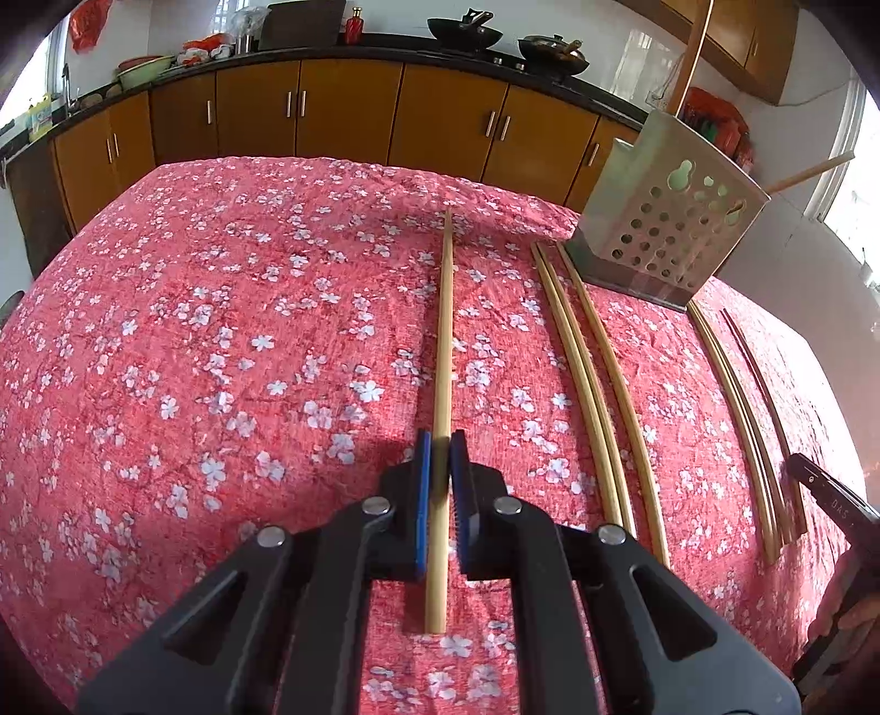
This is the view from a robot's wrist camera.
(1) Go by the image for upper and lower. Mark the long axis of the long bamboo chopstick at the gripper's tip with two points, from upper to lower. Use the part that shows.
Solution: (448, 209) and (435, 633)
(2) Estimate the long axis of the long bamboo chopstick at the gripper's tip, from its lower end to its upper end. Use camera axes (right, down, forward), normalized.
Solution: x=0.03, y=-0.76, z=0.64
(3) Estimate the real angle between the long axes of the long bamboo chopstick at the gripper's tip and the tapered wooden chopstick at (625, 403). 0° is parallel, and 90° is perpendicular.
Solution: 3 degrees
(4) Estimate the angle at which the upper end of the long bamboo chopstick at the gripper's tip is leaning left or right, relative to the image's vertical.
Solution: 2 degrees right
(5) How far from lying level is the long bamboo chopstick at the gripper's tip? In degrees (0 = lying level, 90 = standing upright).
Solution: 1 degree
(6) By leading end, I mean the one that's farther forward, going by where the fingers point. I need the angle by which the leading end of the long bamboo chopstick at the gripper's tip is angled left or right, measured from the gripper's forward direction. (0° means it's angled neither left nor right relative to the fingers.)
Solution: 2 degrees right
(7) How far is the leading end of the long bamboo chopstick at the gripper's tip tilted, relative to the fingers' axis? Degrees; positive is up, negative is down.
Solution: 35
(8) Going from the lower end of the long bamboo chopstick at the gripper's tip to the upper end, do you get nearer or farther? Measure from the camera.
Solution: Farther
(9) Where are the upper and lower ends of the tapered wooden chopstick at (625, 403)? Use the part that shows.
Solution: (558, 243) and (663, 569)
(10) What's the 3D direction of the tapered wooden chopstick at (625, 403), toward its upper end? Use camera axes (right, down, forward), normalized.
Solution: x=-0.01, y=-0.78, z=0.63
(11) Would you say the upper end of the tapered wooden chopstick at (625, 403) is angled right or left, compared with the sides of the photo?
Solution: Left
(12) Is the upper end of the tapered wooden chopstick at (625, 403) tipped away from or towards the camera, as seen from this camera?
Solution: Away from the camera
